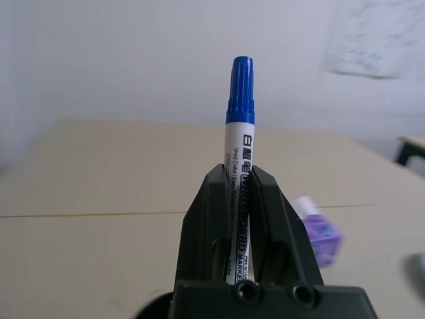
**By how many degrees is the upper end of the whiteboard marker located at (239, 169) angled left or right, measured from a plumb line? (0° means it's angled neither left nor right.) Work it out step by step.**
Ends: upper (240, 56); lower (239, 284)
Axis, lower to upper (right, down, forward): x=0.01, y=-0.99, z=0.10
Up: x=0.11, y=-0.89, z=-0.43
Result: left by 11 degrees

